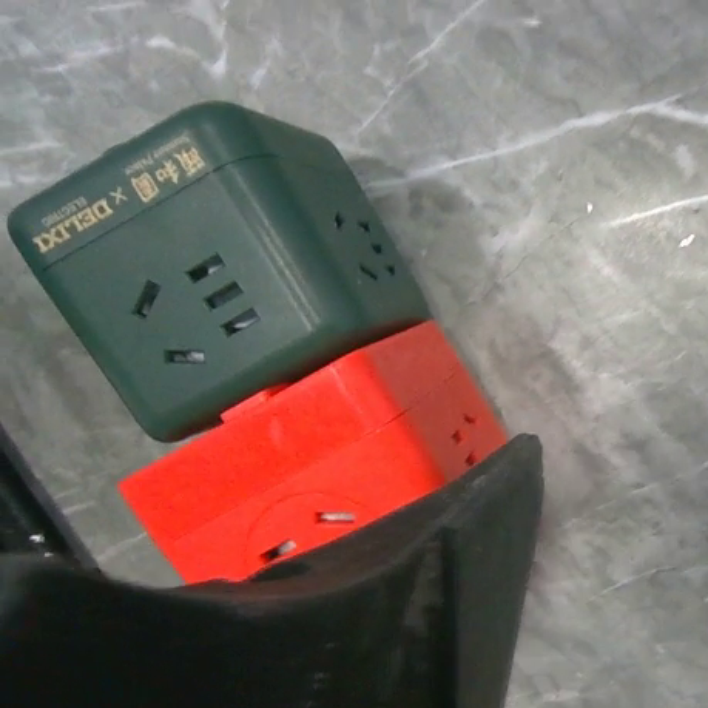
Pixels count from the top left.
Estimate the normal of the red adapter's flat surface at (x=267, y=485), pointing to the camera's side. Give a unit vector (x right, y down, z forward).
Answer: x=-0.39, y=0.18, z=-0.90
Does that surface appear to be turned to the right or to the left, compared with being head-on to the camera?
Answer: to the left
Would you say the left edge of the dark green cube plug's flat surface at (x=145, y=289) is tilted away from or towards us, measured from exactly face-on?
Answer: away from us
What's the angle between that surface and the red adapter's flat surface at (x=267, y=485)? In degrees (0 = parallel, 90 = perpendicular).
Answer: 3 degrees
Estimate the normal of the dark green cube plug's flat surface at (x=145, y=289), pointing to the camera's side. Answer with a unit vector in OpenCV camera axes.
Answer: x=-0.40, y=0.13, z=-0.90
